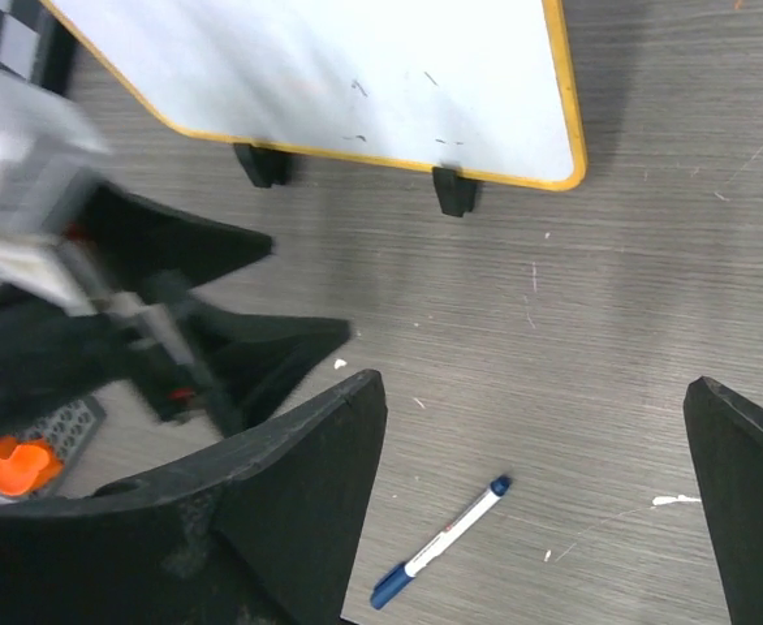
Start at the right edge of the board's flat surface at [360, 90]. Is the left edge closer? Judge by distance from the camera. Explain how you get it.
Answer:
Normal (right, down, forward): x=-0.45, y=0.83, z=-0.32
Result: nope
